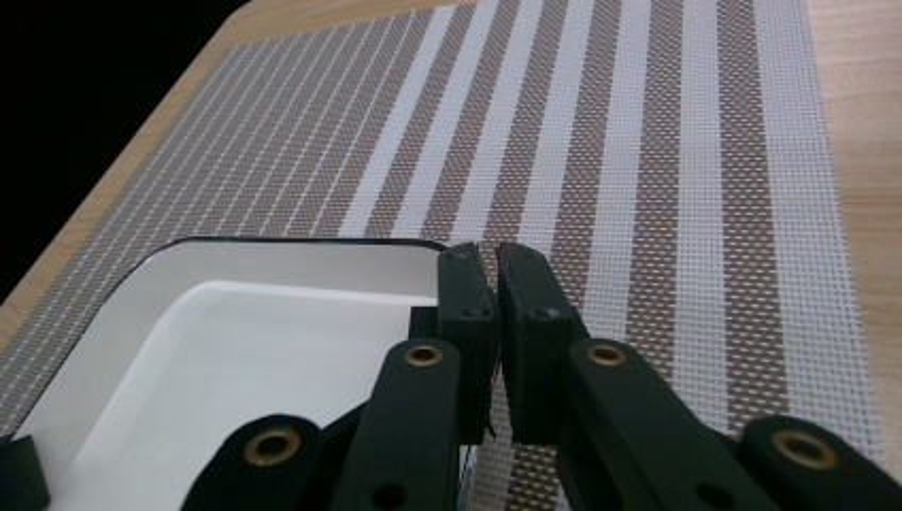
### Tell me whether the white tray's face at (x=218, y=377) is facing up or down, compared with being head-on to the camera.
up

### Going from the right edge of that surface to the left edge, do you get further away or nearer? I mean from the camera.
further away

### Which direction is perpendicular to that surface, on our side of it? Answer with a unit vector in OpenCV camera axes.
x=-0.30, y=-0.53, z=-0.79

